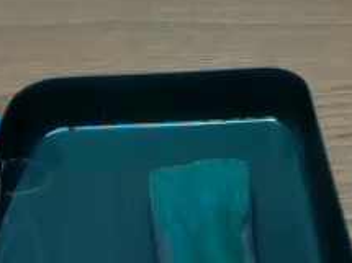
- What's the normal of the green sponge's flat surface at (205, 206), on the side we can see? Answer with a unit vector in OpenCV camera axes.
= x=-0.06, y=-0.73, z=-0.68
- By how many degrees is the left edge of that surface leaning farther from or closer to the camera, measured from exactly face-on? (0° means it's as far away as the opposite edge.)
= farther by 2 degrees
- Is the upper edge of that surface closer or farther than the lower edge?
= farther
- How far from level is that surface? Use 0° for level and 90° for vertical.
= 1 degree
